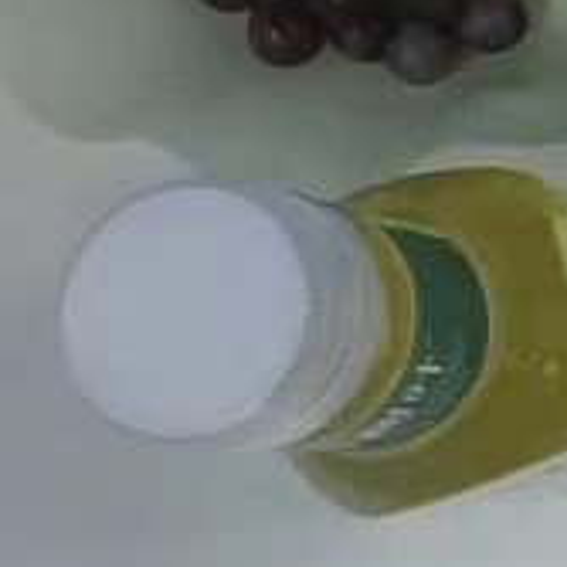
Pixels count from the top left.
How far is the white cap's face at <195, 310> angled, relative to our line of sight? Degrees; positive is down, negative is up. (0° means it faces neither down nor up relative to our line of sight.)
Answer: -5
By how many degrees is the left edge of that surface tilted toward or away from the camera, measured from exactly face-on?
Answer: away from the camera by 29 degrees
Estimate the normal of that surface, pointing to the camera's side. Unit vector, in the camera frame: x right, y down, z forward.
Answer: [-0.45, -0.09, -0.89]
